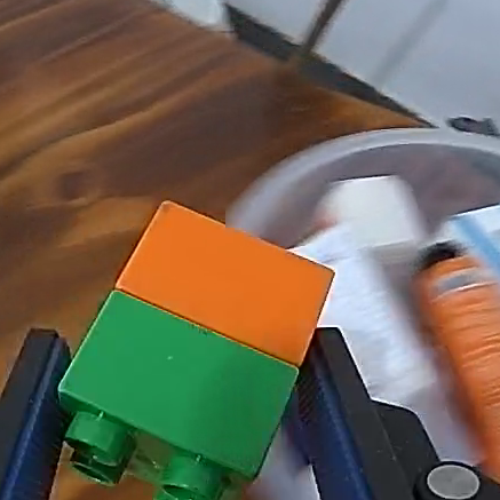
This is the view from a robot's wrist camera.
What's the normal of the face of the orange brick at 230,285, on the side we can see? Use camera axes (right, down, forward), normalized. x=0.15, y=-0.51, z=-0.85
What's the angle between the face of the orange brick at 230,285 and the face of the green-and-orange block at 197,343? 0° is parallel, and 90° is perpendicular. 0 deg
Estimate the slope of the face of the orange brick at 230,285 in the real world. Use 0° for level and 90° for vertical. 13 deg
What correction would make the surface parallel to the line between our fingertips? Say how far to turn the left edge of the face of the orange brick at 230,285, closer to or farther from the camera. Turn it 3 deg farther from the camera
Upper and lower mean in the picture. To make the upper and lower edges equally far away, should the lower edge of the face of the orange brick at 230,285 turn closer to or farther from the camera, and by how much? Turn it 28 deg farther from the camera
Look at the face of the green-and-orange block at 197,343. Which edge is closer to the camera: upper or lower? The lower edge
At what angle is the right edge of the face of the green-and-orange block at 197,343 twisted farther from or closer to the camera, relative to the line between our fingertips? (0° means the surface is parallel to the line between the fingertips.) 3 deg farther from the camera
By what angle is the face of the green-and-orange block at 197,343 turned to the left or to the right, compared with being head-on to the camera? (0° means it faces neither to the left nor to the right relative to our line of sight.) 6 deg to the right
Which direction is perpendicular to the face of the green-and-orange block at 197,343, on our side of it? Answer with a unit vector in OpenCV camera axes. x=0.15, y=-0.50, z=-0.85
